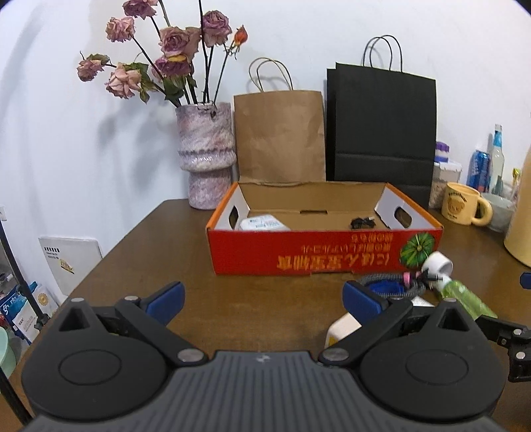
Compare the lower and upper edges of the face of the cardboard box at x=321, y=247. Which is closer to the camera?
the upper edge
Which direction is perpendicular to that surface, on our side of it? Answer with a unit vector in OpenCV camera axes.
(-0.05, 0.43, -0.90)
